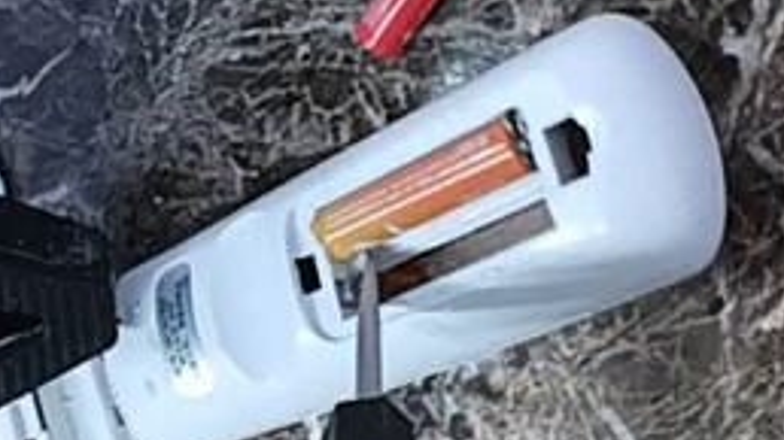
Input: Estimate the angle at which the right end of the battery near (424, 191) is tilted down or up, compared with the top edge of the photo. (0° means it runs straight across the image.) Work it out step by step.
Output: Ends: right (528, 140); left (319, 241)
Result: 26° up.
